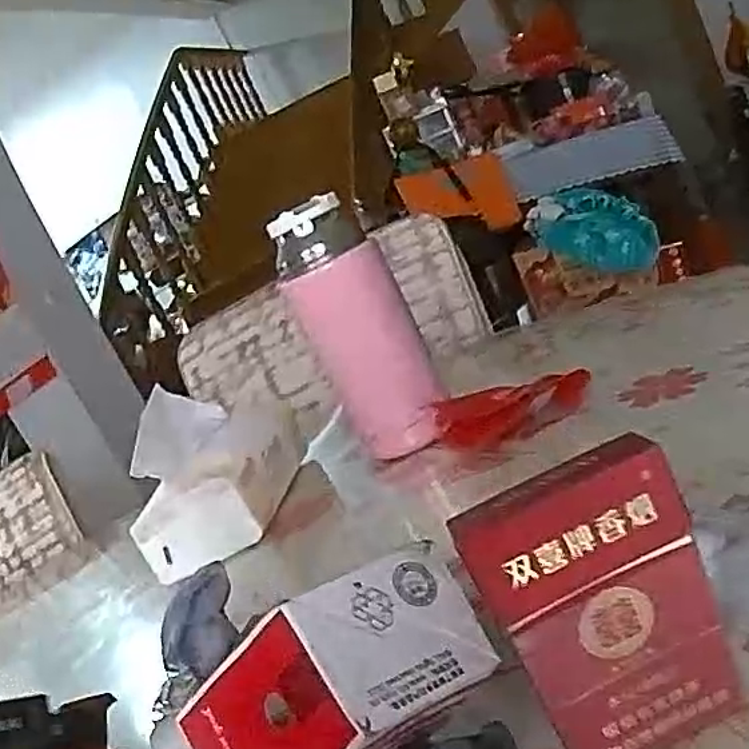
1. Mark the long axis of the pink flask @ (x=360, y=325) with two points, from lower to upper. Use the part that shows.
(x=420, y=448) and (x=301, y=204)
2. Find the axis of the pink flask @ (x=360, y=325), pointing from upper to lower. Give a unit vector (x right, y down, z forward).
x=0.44, y=0.88, z=0.16
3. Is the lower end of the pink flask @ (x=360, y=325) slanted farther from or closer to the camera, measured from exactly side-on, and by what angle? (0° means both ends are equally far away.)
farther from the camera by 6 deg
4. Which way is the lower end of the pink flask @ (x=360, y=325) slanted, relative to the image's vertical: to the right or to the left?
to the right
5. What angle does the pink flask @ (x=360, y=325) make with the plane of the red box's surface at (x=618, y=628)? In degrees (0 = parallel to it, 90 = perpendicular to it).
3 deg
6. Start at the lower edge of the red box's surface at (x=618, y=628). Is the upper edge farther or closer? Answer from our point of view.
closer
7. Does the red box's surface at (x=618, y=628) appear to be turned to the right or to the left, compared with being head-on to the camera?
to the right
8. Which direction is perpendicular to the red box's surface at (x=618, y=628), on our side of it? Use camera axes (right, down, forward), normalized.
x=0.09, y=0.18, z=-0.98
